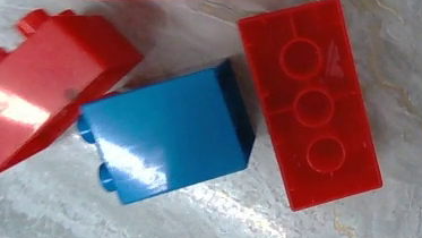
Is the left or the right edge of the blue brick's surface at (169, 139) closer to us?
right
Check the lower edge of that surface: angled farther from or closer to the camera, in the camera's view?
farther
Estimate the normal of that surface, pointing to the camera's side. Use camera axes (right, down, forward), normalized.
x=-0.17, y=0.22, z=-0.96
